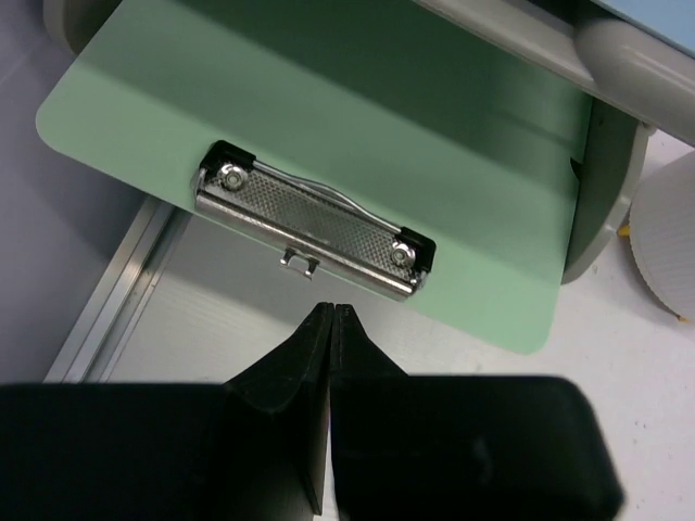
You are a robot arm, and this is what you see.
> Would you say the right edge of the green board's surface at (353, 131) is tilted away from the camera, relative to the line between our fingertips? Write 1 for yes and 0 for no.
1
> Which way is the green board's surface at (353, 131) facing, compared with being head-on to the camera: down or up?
Up
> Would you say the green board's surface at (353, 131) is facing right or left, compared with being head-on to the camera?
Right
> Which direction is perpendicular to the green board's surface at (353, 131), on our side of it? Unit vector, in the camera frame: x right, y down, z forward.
x=0.26, y=-0.27, z=-0.93
